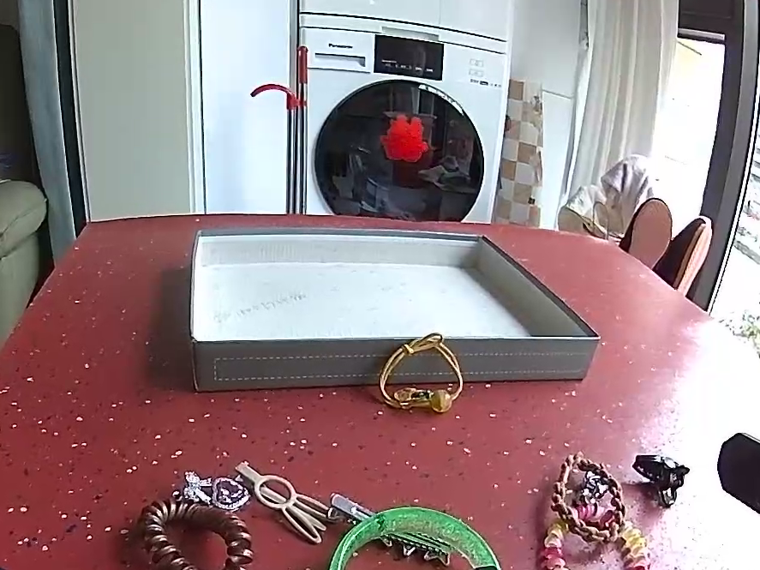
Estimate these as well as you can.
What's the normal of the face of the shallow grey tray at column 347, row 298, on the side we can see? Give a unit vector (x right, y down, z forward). [0.13, -0.91, -0.39]
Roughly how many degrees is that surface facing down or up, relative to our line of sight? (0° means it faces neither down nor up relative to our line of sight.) 65° up
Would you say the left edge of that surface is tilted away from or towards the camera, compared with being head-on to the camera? Towards
